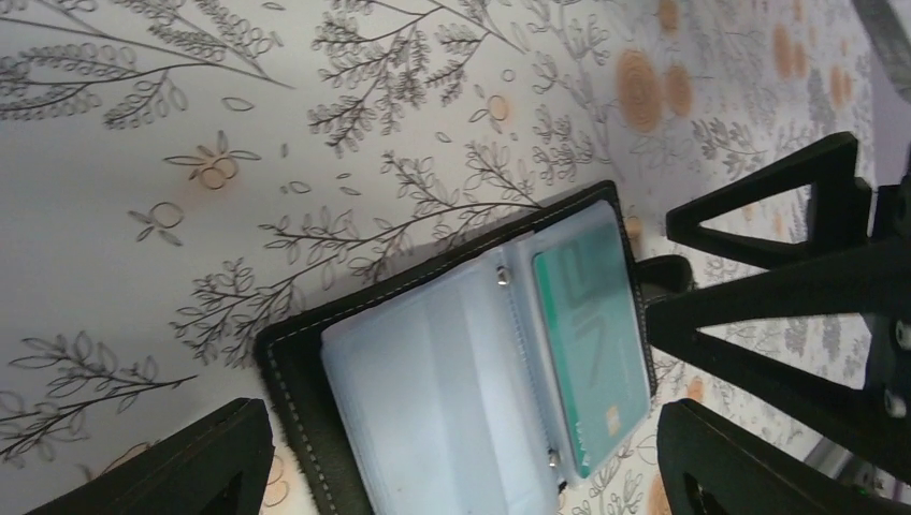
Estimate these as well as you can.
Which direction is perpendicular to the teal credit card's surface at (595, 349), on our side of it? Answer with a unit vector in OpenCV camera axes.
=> x=0.64, y=-0.03, z=-0.77
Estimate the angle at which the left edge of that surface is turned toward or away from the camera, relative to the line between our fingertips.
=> toward by 42°
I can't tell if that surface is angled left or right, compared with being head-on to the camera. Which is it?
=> right
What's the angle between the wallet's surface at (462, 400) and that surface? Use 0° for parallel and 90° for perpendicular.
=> 3°
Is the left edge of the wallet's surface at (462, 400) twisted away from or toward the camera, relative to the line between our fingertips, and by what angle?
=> toward by 39°
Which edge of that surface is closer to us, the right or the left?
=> left
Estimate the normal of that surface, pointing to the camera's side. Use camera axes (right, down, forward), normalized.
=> x=0.61, y=-0.02, z=-0.80
